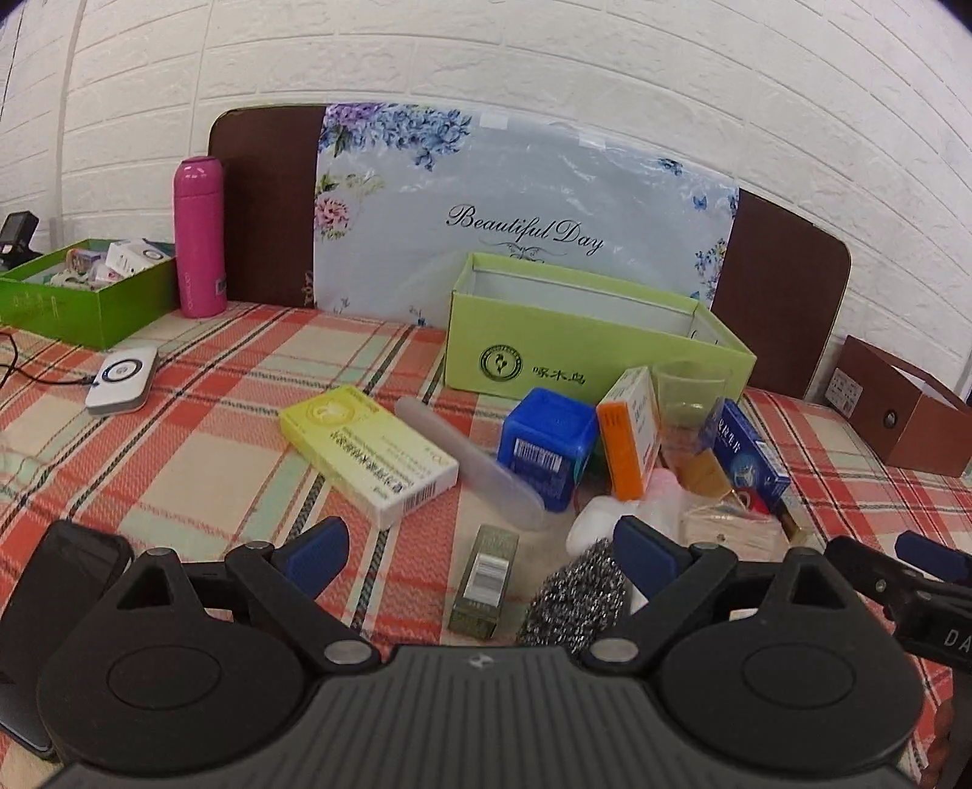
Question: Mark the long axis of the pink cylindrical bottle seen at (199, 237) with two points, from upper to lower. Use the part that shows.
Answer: (197, 156) and (206, 317)

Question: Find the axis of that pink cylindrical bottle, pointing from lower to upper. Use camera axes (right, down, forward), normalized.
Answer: (0.15, -0.84, -0.53)

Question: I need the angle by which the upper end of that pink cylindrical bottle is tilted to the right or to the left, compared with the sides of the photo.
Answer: 3 degrees to the left

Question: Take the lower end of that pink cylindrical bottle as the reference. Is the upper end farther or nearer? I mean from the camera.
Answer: Nearer

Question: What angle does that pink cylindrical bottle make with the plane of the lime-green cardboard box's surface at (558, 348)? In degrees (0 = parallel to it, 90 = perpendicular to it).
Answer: 1 degree

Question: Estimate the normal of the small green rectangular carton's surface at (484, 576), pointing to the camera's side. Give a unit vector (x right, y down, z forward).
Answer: (0.07, -0.89, -0.45)

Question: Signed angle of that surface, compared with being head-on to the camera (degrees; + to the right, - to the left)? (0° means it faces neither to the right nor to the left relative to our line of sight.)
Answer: 5

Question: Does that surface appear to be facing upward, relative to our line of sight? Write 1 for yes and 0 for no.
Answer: 1

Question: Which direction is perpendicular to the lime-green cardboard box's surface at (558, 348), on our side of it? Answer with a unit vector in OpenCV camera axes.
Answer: (-0.07, 0.51, -0.86)

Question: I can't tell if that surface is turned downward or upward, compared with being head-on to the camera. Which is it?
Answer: Downward

